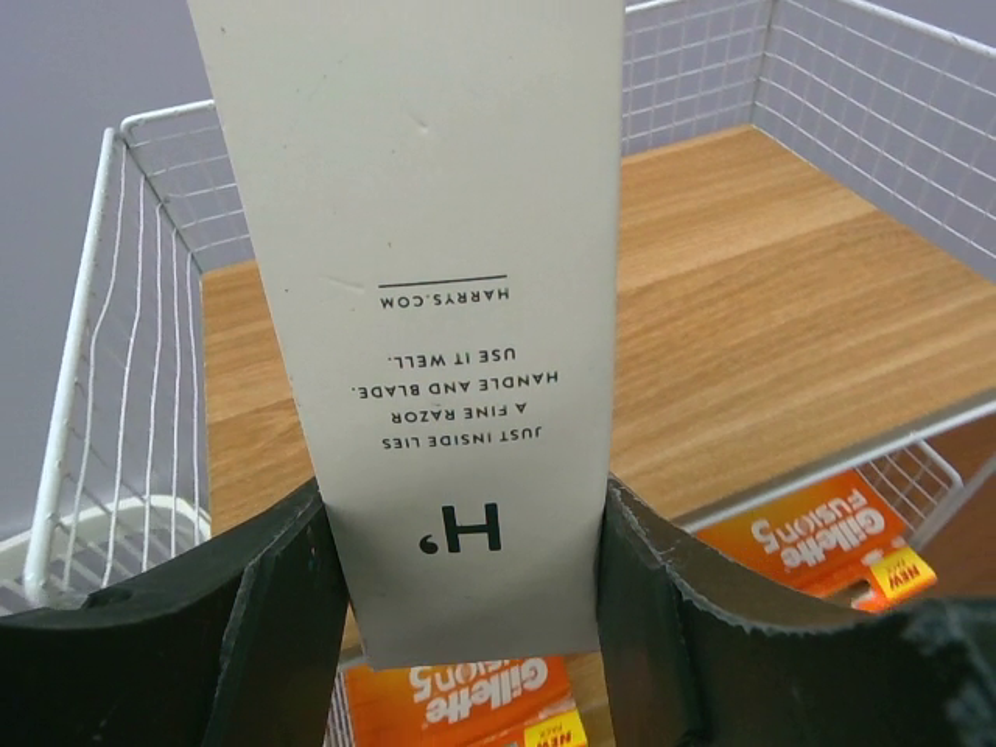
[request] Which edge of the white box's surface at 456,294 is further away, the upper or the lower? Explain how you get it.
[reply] Normal (right, down, forward): x=0.04, y=0.48, z=-0.87
Result: Lower.
